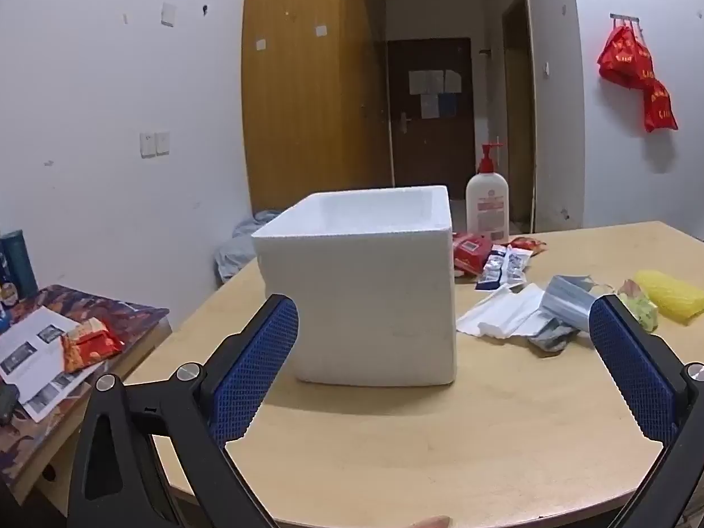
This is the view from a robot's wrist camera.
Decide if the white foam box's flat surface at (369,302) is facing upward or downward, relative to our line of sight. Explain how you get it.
Normal (right, down, forward): [-0.22, 0.40, -0.89]
Result: Downward
